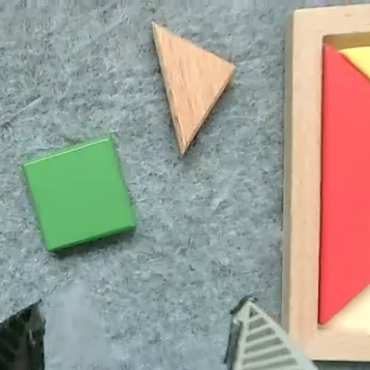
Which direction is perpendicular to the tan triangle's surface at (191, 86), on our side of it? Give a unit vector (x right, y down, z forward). (0.04, -0.08, -1.00)
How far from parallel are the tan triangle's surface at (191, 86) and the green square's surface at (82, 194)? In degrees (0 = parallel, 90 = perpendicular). 3 degrees
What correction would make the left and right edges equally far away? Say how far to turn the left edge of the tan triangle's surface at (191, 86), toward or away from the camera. Turn it away from the camera by 3 degrees
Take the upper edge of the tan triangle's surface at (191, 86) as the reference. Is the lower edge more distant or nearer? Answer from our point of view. Nearer
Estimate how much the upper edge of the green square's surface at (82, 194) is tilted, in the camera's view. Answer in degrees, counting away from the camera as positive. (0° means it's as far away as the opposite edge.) 3
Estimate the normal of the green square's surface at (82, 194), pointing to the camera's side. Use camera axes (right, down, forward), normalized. (0.10, -0.07, -0.99)
